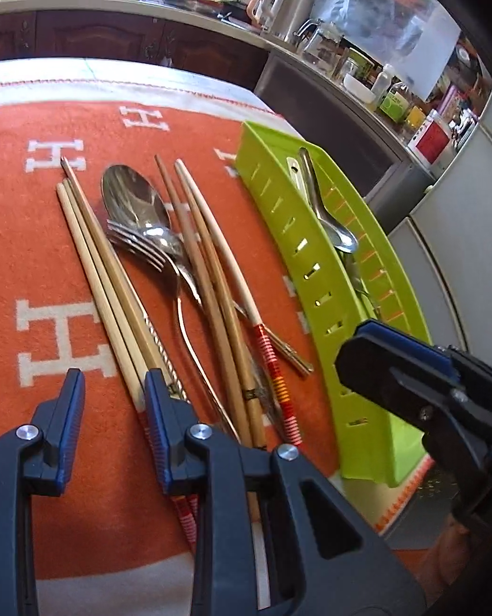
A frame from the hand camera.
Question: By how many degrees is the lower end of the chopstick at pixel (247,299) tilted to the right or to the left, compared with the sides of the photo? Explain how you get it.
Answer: Ends: lower (295,446); upper (176,160)
Result: right by 23°

